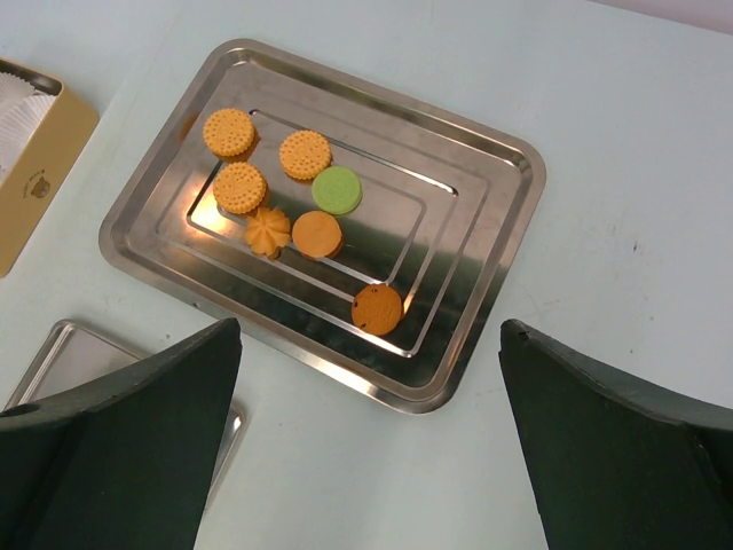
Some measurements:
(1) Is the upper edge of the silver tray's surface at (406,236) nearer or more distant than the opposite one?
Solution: More distant
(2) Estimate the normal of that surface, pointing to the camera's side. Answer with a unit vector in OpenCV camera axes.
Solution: (-0.08, -0.26, -0.96)
